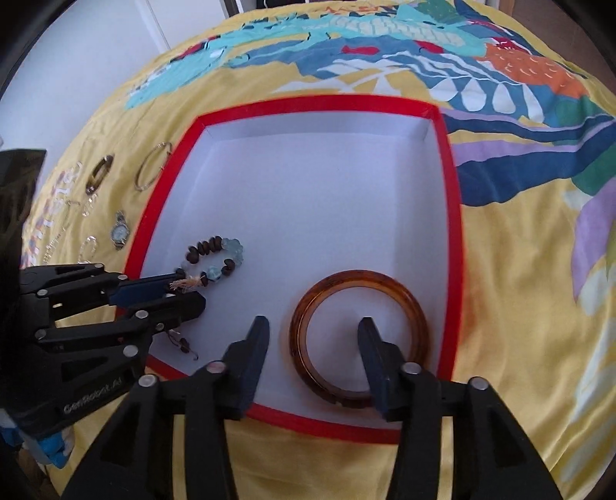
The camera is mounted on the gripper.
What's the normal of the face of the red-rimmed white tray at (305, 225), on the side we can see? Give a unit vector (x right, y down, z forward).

x=-0.17, y=-0.36, z=-0.92

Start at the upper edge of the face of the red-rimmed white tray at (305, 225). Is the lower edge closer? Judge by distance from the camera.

Yes

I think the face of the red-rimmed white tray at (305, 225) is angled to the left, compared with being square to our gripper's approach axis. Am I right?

Yes

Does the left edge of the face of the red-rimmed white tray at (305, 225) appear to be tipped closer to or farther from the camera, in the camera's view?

Farther

